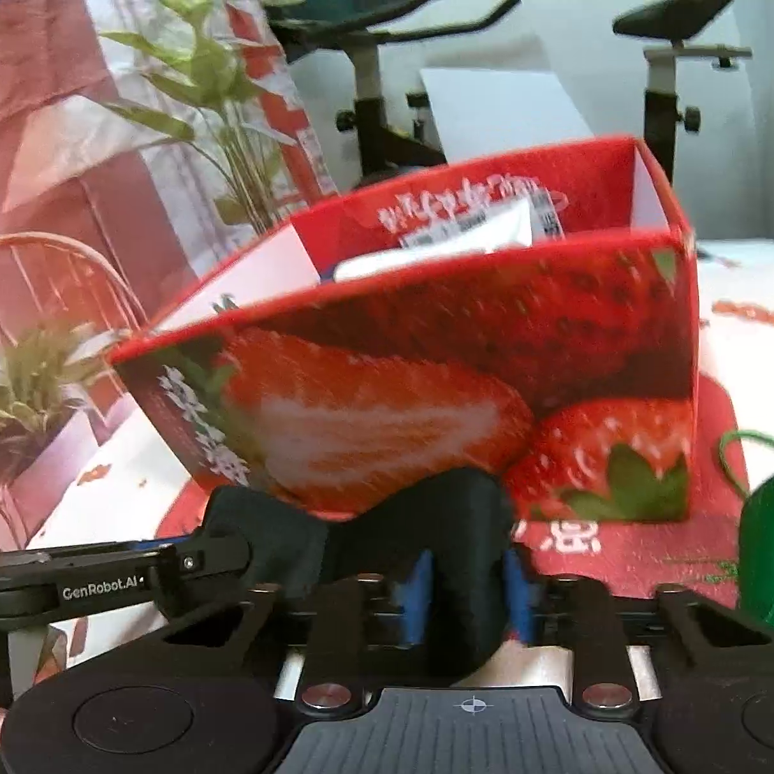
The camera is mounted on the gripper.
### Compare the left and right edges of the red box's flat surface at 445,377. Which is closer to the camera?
the right edge

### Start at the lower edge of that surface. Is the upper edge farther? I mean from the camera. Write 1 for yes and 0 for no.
0

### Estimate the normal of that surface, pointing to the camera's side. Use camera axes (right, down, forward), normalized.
x=-0.37, y=0.61, z=-0.70

